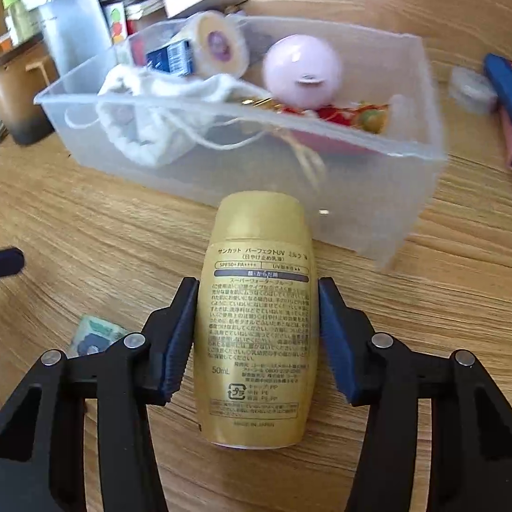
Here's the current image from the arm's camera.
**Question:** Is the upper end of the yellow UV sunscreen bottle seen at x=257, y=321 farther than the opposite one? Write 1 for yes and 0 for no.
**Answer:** 1

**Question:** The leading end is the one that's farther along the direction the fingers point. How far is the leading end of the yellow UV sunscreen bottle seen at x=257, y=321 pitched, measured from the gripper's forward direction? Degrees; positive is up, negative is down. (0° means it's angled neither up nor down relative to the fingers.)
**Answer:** 47

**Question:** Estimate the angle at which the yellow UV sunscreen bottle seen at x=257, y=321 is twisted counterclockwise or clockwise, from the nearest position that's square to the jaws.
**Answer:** clockwise by 2 deg

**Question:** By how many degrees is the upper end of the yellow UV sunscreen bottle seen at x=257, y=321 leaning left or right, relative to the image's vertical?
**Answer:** right by 2 deg

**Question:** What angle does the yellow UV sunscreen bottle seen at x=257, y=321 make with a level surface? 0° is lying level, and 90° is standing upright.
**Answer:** 10 deg

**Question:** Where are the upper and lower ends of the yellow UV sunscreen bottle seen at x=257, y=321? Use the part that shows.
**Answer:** x=260, y=191 and x=254, y=448

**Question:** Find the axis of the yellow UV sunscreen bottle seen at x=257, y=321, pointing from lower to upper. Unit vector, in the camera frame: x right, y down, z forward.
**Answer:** x=0.03, y=-0.94, z=0.35

